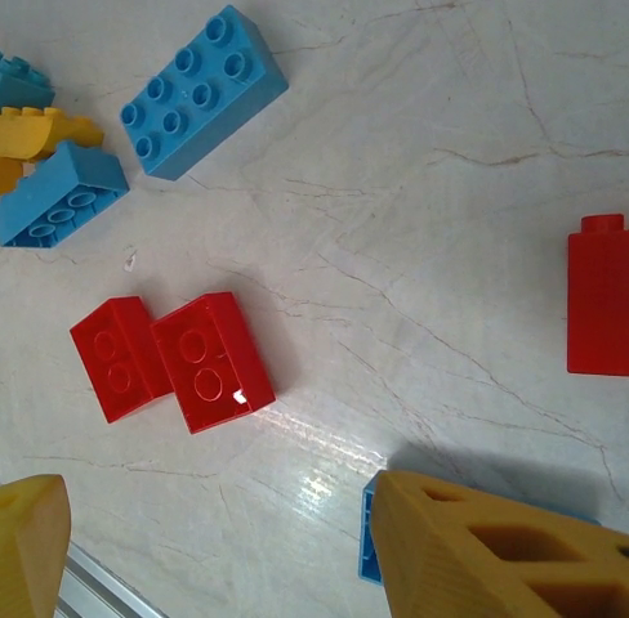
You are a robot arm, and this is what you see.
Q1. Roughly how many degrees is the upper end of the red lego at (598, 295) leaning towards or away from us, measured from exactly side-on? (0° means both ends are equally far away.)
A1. Towards by 2°.

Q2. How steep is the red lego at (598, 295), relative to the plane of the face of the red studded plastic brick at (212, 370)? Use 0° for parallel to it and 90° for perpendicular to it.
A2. 1°.

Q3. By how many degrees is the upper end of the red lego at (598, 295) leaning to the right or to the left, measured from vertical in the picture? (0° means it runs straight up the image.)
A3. Right by 1°.

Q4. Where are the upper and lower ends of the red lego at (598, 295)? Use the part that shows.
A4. (599, 215) and (597, 374)

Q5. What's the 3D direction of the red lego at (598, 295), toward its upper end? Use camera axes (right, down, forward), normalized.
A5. [-0.02, -1.00, -0.06]

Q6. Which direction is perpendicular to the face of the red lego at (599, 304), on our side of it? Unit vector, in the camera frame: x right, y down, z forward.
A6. [-0.38, 0.06, -0.92]

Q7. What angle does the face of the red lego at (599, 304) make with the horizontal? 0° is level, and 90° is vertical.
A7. 1°.

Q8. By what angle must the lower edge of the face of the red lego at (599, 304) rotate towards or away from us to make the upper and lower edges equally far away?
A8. Turn it towards us by 3°.

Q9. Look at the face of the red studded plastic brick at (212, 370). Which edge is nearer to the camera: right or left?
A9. Right.

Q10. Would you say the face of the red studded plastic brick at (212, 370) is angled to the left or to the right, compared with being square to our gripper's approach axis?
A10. Left.

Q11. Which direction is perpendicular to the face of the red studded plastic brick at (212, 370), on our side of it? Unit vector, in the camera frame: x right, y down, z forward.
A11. [-0.38, 0.08, -0.92]

